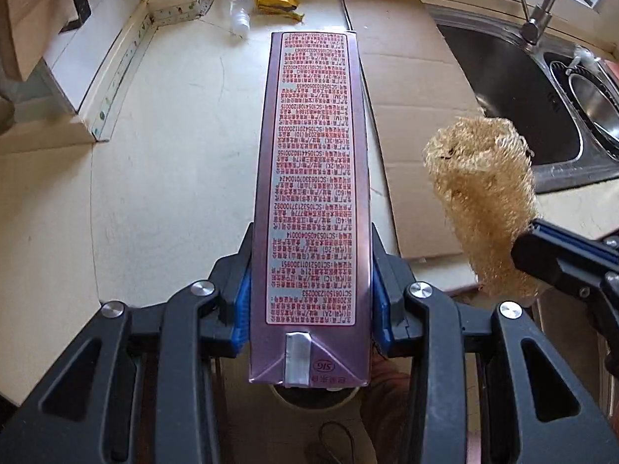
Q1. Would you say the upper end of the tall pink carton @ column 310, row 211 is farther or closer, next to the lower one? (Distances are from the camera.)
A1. Farther

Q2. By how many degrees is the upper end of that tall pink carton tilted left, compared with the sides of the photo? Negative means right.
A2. -2

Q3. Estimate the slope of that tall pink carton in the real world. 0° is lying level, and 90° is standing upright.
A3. 10°

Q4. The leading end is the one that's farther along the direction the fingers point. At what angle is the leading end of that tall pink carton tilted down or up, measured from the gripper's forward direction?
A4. Up by 52°

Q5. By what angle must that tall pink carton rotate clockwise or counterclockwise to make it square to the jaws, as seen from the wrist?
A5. Turn it counterclockwise by 2°

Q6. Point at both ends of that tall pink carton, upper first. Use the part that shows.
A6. column 315, row 30 and column 303, row 390

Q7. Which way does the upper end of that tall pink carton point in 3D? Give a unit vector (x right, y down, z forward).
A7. x=0.03, y=-0.99, z=0.15

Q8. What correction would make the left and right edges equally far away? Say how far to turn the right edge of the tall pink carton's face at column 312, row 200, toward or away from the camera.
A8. 0°

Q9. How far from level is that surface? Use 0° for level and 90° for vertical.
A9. 11°

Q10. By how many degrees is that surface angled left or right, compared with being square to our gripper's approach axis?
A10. Left by 2°

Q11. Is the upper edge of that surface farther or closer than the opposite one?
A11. Farther

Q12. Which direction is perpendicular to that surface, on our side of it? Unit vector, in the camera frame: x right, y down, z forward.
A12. x=0.00, y=-0.15, z=-0.99

